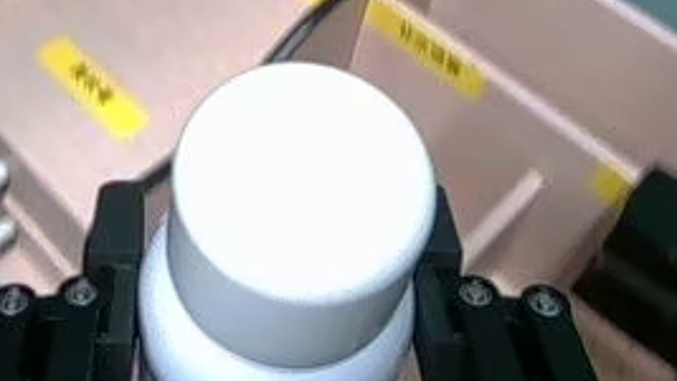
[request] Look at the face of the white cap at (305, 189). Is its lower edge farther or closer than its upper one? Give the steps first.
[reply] Normal (right, down, forward): [0.12, -0.55, -0.82]
Result: Closer
